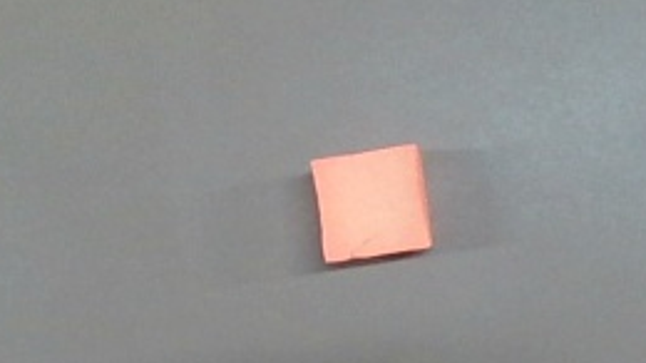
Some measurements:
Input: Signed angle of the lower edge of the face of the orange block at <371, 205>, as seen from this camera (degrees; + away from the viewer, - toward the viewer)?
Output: -3
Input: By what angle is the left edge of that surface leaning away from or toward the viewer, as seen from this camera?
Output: away from the viewer by 5 degrees
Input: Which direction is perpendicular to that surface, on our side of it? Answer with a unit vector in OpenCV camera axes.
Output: (-0.14, -0.08, -0.99)
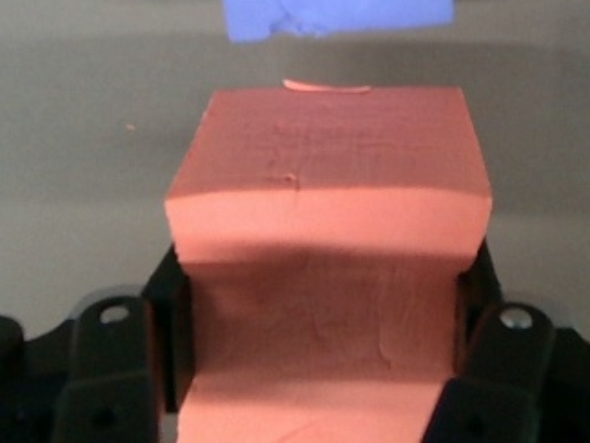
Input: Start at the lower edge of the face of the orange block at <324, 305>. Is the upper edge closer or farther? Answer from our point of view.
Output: closer
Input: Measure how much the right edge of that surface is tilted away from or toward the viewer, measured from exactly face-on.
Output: 0 degrees
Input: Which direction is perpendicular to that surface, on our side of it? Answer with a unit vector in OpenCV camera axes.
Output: (-0.05, 0.46, -0.89)
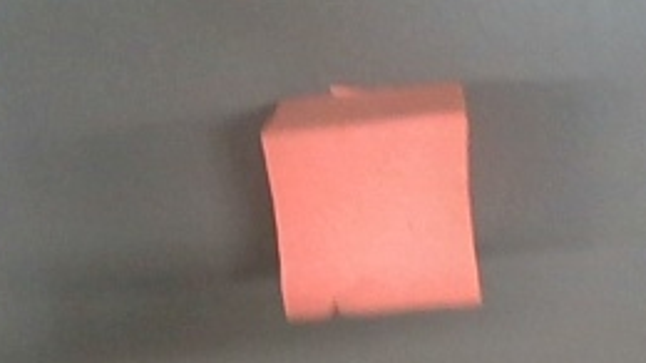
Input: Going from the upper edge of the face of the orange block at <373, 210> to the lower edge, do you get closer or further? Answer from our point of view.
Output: further
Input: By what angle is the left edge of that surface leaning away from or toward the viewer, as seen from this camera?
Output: away from the viewer by 1 degree
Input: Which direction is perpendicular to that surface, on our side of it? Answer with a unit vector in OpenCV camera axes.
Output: (-0.07, 0.20, -0.98)
